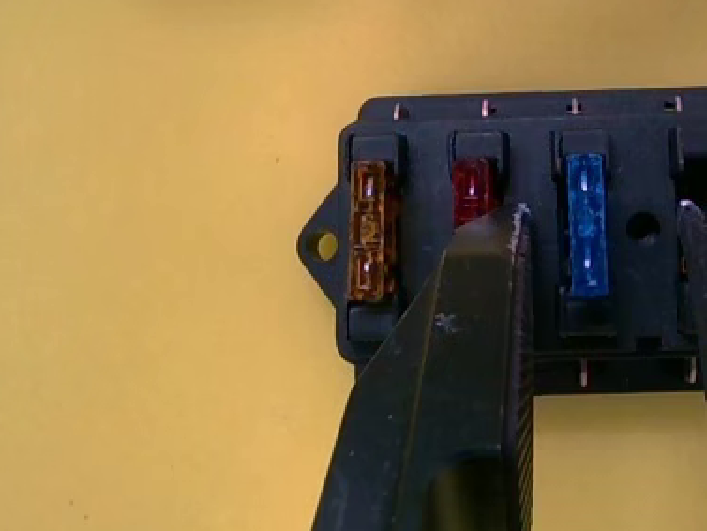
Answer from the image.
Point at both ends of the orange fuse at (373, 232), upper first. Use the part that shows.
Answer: (376, 162) and (370, 305)
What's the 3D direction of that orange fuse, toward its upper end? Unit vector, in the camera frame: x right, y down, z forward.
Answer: [0.03, -1.00, 0.03]
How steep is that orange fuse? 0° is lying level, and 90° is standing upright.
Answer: 2°
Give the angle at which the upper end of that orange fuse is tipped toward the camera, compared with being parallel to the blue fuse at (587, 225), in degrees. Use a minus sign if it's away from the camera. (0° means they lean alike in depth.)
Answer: 7
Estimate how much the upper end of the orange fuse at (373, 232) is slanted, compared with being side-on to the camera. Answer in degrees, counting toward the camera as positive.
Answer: -4
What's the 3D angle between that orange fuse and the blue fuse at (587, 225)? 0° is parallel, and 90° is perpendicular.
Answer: 7°
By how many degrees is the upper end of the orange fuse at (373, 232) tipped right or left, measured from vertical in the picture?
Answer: 2° right
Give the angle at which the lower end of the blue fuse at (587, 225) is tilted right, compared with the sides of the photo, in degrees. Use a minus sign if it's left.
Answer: 4
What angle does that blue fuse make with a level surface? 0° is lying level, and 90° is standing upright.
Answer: 4°
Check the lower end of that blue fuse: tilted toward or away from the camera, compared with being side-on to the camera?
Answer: toward
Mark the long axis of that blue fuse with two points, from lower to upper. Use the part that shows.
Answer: (592, 298) and (583, 152)
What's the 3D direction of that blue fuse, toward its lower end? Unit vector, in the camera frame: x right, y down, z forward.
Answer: [-0.01, 0.99, -0.15]
